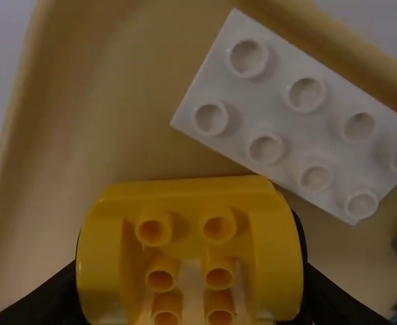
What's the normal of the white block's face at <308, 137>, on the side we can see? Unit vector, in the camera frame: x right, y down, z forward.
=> [0.00, 0.32, -0.95]
